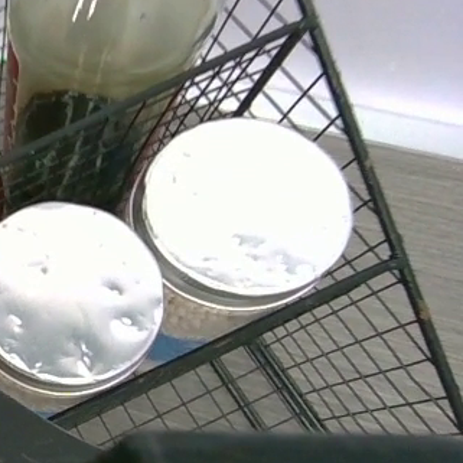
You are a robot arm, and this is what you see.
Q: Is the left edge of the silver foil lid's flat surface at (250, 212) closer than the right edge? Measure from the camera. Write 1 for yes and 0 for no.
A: 1
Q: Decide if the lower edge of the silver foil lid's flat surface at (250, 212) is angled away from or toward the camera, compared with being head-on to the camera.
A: Toward the camera
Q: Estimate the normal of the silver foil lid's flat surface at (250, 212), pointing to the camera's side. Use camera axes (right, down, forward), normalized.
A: [0.31, -0.34, -0.89]
